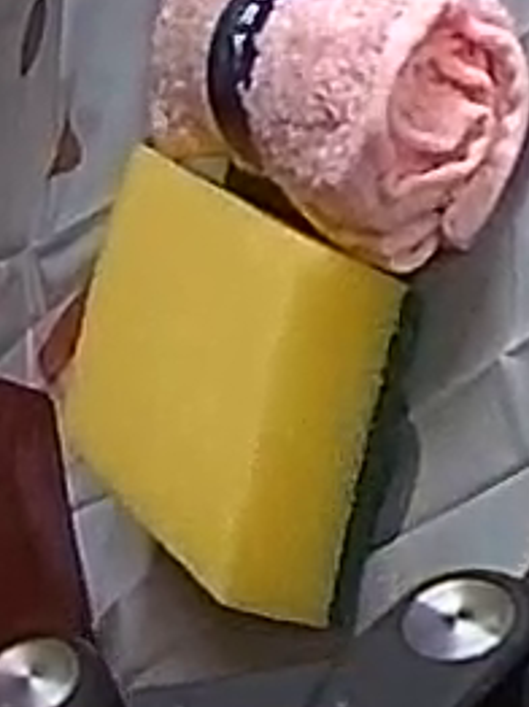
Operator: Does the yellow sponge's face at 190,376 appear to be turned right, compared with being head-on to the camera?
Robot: no
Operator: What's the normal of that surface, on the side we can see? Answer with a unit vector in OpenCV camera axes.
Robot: x=-0.86, y=-0.20, z=-0.47
